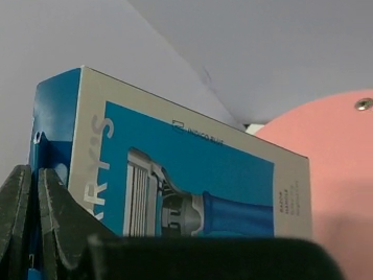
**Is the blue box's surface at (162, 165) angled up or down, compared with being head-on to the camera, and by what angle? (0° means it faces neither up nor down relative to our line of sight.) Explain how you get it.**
Normal (right, down, forward): [0.83, -0.05, -0.56]
Result: up by 1°

